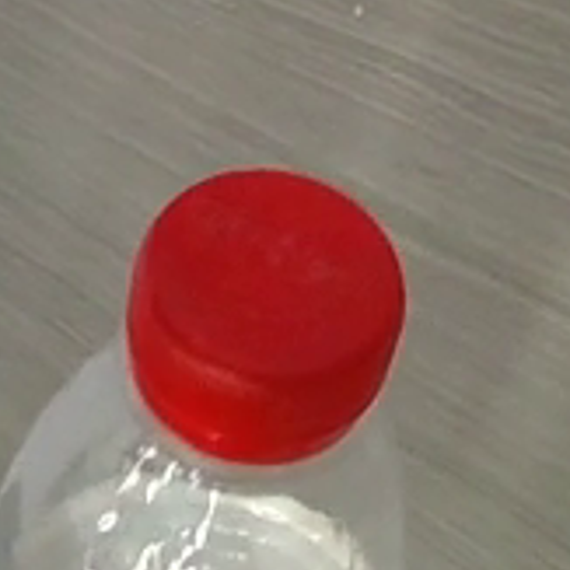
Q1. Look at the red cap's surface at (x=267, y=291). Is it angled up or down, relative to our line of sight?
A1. up

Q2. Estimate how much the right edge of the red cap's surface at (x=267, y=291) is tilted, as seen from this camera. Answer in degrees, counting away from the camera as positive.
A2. 7

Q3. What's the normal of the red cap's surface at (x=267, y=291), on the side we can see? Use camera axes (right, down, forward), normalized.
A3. (0.11, -0.49, -0.87)

